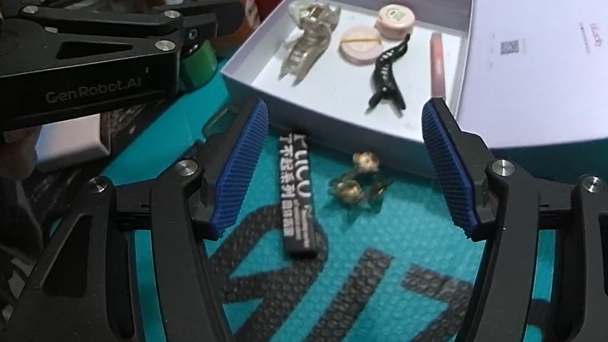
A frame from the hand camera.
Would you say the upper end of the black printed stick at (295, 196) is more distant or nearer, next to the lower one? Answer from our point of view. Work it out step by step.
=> Ends: upper (290, 133); lower (303, 258)
Axis, lower to upper (right, down, forward): x=-0.08, y=-0.90, z=0.43
Result: more distant
